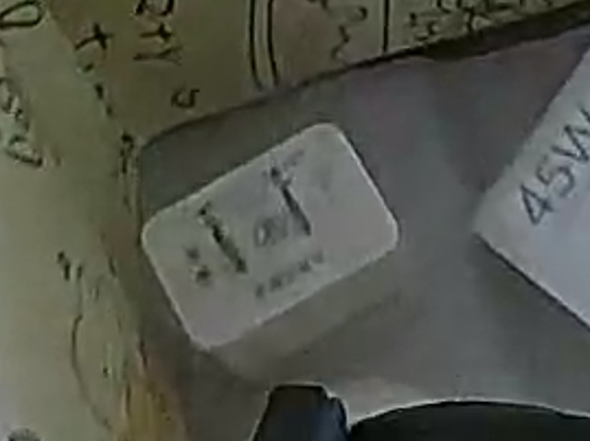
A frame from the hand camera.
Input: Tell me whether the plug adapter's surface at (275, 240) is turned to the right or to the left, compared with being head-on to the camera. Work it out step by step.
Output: Normal (right, down, forward): [-0.17, -0.29, -0.94]
Result: to the left
